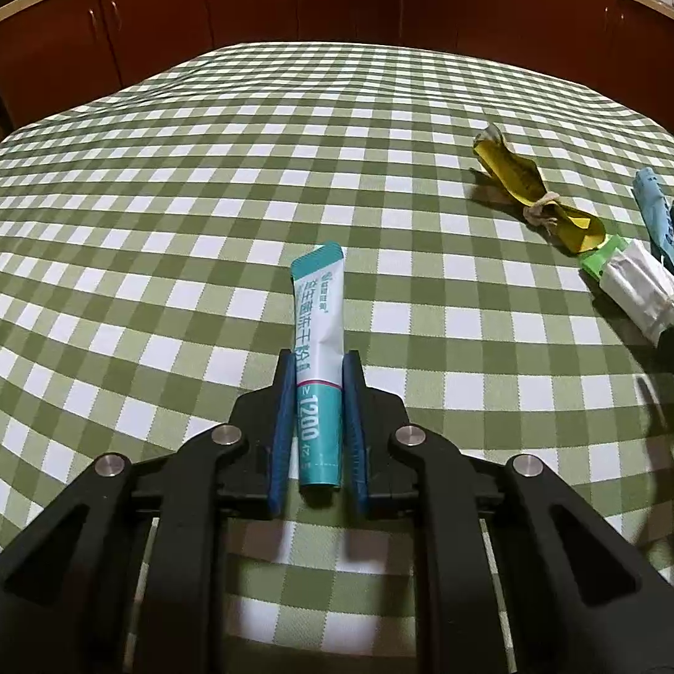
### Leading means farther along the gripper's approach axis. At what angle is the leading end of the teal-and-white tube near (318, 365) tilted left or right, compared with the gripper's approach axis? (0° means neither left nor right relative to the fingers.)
Left by 1 degree.

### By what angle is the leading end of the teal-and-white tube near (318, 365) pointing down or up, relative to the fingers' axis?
Up by 34 degrees.

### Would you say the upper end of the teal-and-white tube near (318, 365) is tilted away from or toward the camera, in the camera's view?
Away.

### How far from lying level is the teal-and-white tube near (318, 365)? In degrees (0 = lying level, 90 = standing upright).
0 degrees.

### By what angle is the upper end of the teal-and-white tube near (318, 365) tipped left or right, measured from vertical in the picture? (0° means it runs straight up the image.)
Left by 1 degree.

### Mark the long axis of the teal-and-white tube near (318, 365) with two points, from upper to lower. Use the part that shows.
(315, 242) and (321, 486)

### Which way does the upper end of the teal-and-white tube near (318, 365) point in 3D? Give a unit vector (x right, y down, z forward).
(-0.05, -0.86, 0.51)

